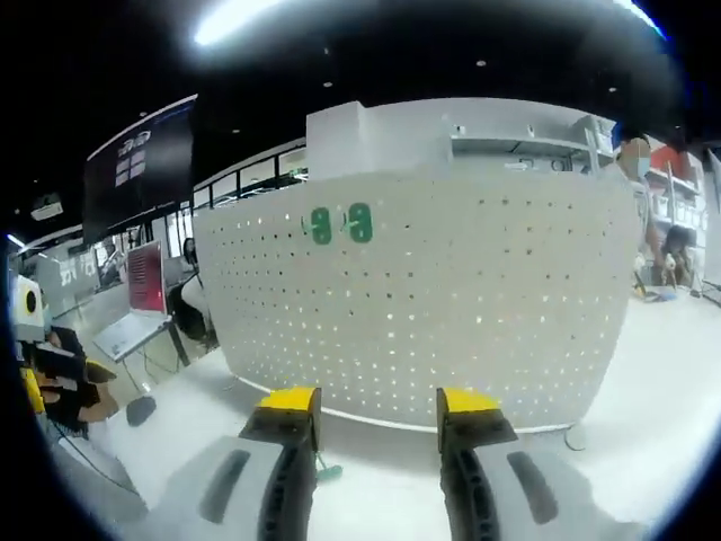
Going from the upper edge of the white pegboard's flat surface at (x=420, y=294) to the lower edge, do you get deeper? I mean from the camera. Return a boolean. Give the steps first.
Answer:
Normal (right, down, forward): (-0.37, 0.24, -0.90)
Result: true
